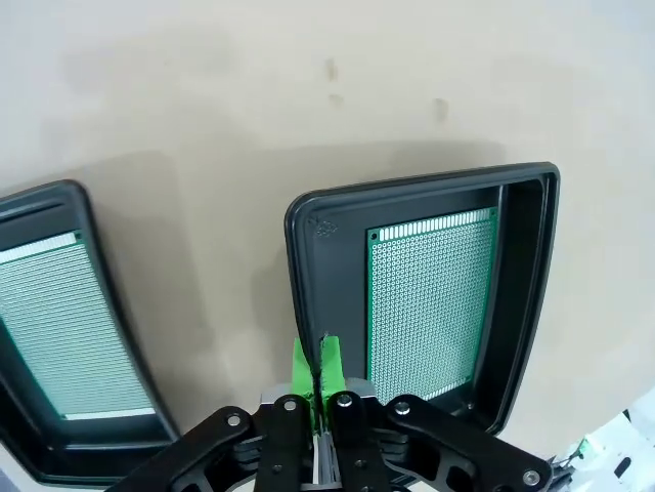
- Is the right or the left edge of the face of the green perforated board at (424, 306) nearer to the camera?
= left
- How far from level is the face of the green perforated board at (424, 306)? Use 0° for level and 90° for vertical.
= 3°
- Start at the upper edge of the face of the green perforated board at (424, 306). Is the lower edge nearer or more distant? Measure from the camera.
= more distant
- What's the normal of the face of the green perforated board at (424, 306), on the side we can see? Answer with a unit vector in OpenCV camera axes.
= x=0.29, y=0.34, z=-0.89
